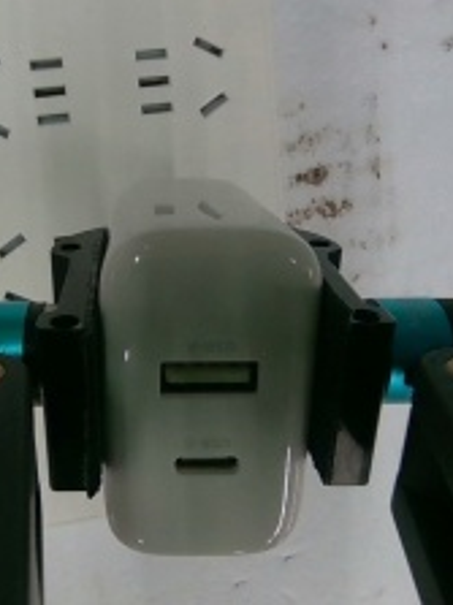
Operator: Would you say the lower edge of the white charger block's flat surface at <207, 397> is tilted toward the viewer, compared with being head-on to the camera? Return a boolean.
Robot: false
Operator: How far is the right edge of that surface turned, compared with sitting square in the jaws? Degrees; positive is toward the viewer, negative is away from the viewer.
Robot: -2
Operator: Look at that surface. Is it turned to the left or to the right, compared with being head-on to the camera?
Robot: right
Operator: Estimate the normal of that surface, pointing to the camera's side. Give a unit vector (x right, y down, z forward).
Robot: (0.18, 0.29, -0.94)
